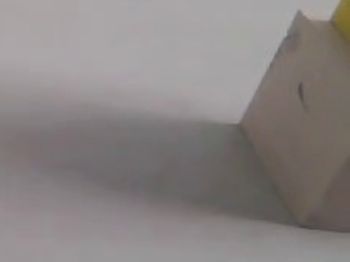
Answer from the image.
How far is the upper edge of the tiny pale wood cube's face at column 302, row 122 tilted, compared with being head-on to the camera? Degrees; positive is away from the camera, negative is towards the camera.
8
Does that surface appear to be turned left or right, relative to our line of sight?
left
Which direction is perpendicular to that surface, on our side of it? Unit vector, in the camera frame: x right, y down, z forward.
x=-0.90, y=-0.08, z=-0.42
